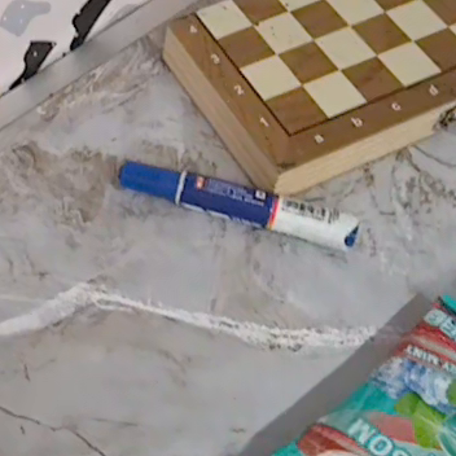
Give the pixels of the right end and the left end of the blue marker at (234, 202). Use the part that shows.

(357, 236) and (120, 170)

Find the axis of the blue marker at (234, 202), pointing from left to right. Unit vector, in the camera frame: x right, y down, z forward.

(0.96, 0.27, -0.01)

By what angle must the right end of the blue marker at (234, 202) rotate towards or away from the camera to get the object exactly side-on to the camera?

Turn it away from the camera by 1°

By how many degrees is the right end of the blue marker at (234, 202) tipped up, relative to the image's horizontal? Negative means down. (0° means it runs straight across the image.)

-16

